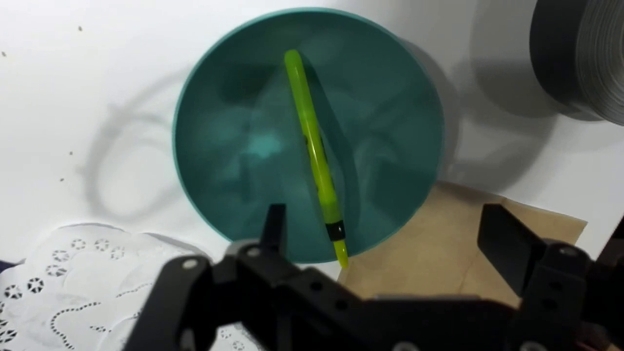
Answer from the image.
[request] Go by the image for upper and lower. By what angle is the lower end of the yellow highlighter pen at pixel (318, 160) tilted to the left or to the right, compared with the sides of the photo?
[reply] 14 deg right
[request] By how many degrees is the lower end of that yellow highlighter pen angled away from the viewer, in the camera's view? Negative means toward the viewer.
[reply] 7
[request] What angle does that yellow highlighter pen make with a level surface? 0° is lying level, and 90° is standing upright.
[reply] 19 deg
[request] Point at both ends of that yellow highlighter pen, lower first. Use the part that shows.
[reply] (345, 267) and (290, 49)
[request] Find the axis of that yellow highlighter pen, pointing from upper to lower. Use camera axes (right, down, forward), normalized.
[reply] (0.24, 0.96, 0.15)
